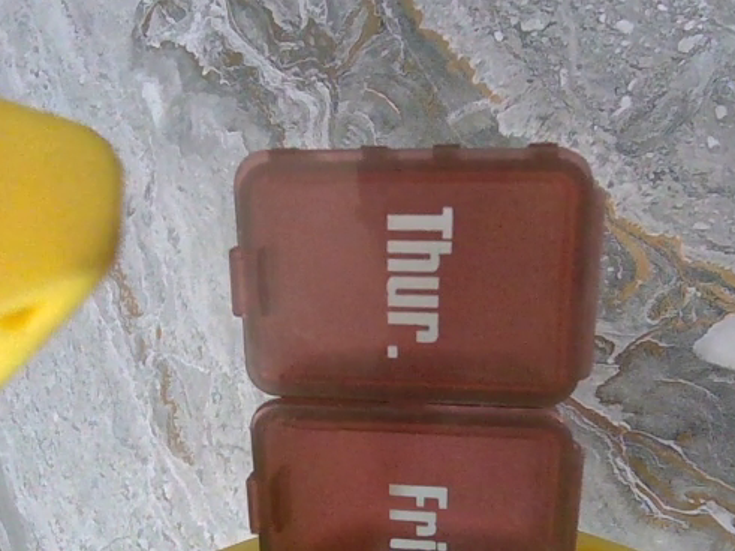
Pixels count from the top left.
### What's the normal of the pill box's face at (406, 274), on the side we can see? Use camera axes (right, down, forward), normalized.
x=-0.21, y=0.11, z=-0.97

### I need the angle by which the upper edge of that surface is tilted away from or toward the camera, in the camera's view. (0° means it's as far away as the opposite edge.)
Toward by 7 degrees.

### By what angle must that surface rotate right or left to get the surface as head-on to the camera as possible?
Turn it right by 8 degrees.

